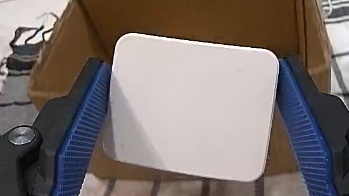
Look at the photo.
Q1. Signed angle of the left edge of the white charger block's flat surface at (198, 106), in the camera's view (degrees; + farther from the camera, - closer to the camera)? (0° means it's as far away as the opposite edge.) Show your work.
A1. Normal (right, down, forward): (-0.17, -0.14, -0.97)
Result: 7

